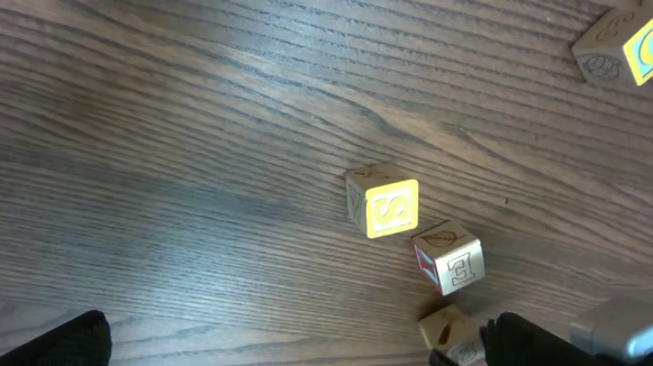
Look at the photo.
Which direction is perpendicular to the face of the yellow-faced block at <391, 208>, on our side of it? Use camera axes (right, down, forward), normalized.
[0.27, 0.36, -0.89]

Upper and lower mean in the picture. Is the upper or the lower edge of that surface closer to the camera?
Upper

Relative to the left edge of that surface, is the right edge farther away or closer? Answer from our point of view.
Farther away

